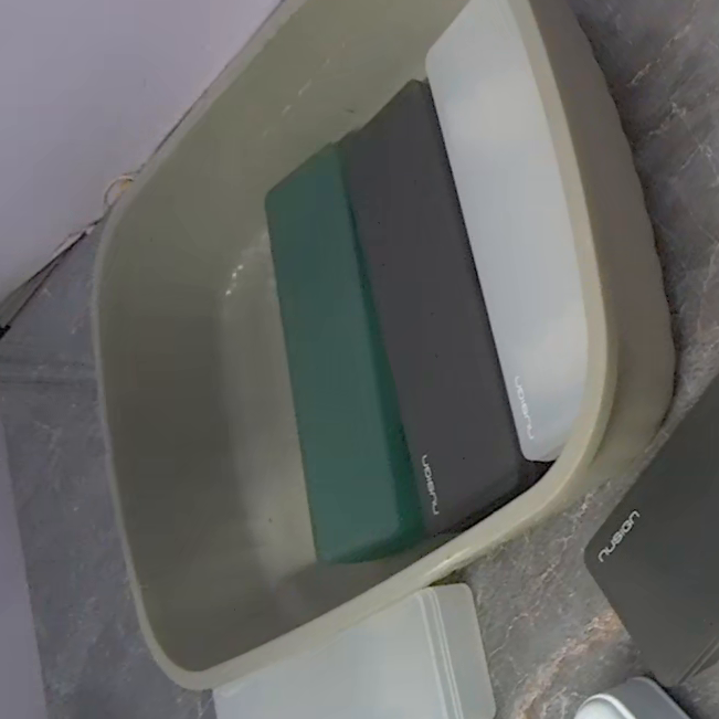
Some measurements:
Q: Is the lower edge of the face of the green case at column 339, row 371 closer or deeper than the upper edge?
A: closer
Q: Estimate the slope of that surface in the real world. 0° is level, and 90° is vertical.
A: 0 deg
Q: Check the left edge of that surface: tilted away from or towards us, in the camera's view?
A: away from us
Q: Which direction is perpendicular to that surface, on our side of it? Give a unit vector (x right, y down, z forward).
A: x=-0.85, y=-0.08, z=-0.52
